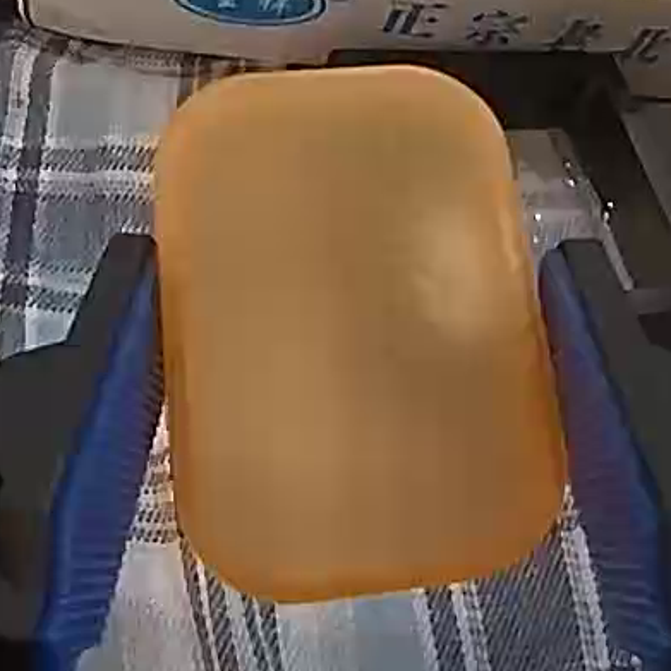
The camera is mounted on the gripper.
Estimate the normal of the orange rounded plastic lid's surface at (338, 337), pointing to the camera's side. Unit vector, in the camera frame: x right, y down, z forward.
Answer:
x=0.03, y=-0.13, z=-0.99
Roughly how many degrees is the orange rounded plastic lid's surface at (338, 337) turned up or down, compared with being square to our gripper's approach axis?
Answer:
up by 41°
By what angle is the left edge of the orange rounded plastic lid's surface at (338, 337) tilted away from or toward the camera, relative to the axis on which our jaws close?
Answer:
toward by 2°
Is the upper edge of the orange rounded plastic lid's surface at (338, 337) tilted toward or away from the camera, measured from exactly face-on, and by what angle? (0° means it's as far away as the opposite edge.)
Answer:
away by 7°
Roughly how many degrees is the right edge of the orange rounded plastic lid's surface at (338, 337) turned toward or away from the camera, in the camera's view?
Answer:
away by 2°
